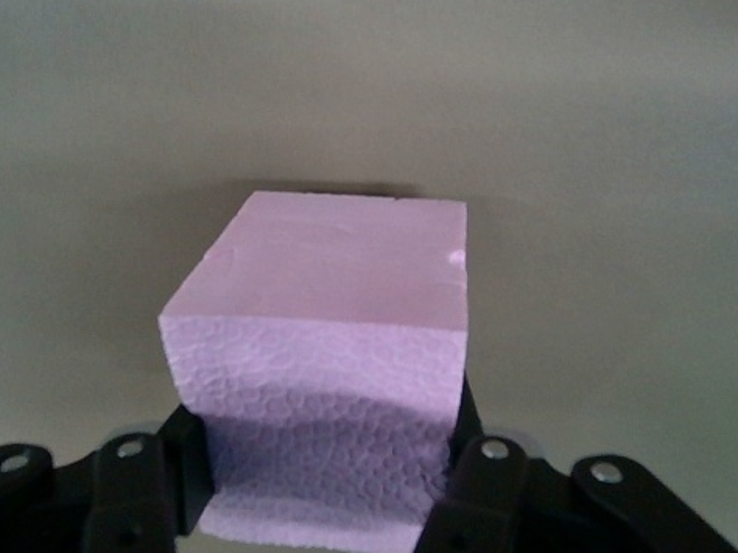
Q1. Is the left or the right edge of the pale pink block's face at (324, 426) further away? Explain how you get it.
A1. Normal (right, down, forward): (-0.08, 0.50, -0.86)
Result: the left edge

